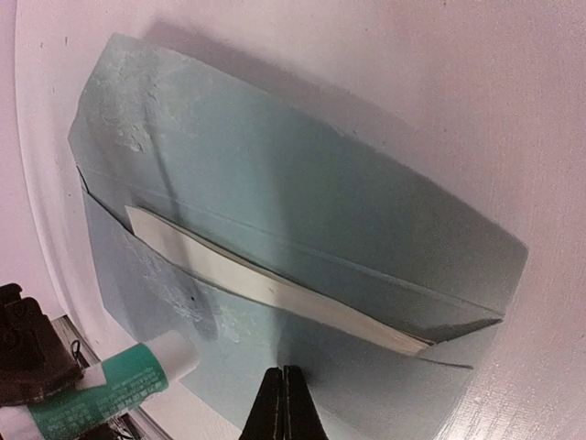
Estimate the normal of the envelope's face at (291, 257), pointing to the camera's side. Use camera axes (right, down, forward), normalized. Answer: x=-0.58, y=0.28, z=-0.76
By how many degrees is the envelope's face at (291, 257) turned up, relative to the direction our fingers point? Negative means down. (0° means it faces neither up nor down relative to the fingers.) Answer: 6
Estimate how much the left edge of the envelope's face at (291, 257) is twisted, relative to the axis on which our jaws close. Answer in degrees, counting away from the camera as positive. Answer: 37
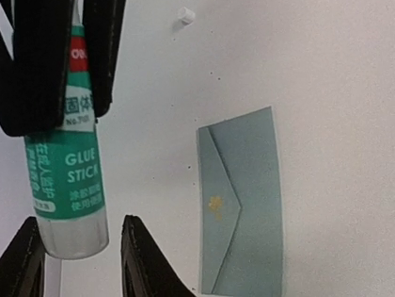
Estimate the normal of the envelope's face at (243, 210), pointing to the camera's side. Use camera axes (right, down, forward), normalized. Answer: x=-0.62, y=-0.09, z=-0.78
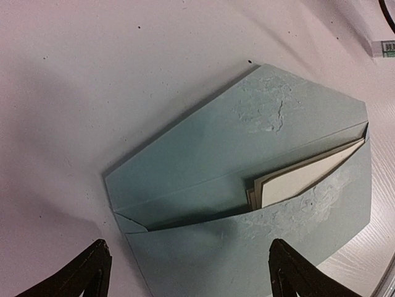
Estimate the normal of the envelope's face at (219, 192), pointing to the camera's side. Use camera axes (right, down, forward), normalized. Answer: x=0.23, y=0.01, z=-0.97
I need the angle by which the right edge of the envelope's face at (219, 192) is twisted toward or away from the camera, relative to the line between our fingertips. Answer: away by 12 degrees
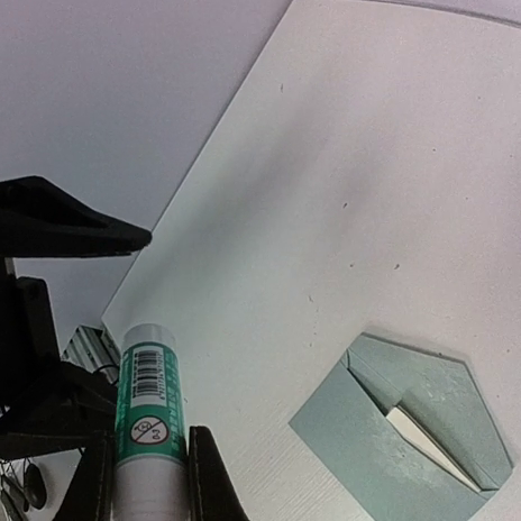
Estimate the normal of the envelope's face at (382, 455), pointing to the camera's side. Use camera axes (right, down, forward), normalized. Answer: x=-0.54, y=-0.26, z=-0.80
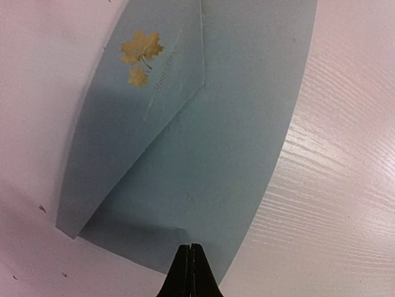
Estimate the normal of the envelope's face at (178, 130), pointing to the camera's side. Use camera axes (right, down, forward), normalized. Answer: x=0.00, y=0.08, z=-1.00
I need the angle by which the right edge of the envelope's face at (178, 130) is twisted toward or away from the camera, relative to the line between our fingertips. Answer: toward by 1 degree
